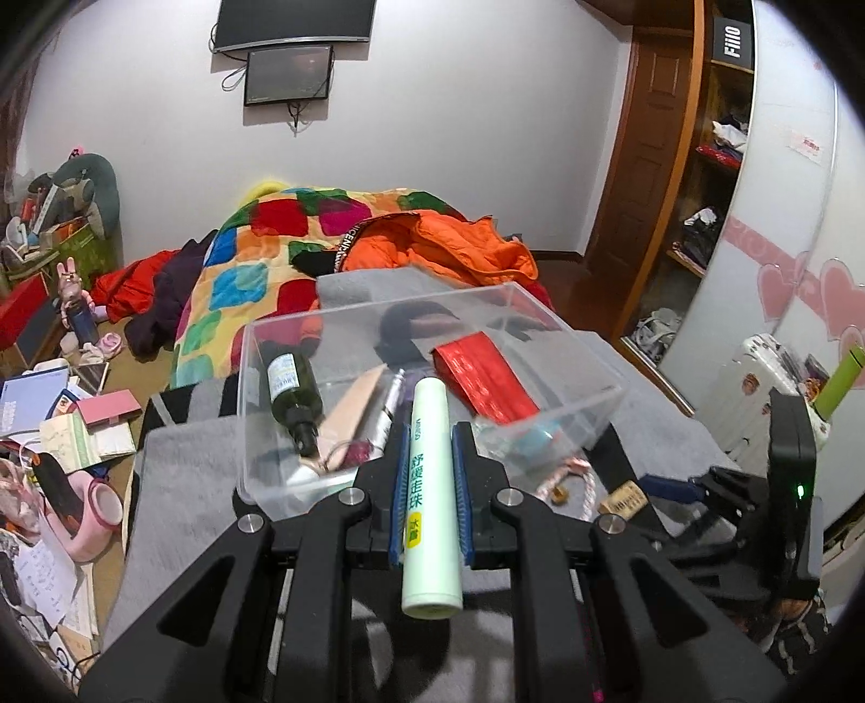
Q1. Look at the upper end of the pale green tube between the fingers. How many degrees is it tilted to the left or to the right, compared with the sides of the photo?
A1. 0°.

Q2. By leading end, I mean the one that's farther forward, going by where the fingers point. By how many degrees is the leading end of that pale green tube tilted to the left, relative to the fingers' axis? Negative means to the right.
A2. 0

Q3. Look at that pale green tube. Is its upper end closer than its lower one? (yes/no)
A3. No.

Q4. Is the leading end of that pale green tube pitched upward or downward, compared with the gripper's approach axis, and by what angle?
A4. Up by 11°.

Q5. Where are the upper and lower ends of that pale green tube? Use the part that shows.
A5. (431,377) and (433,620)

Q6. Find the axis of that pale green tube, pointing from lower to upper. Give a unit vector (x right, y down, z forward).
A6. x=-0.01, y=-0.45, z=0.89

